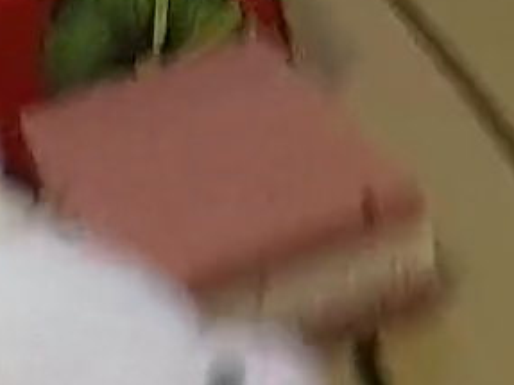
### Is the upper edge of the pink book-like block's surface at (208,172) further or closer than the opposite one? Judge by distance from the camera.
Further.

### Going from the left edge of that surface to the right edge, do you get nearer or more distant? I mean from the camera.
Nearer.

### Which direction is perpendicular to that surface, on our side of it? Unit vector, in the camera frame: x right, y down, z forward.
(-0.21, -0.84, -0.50)

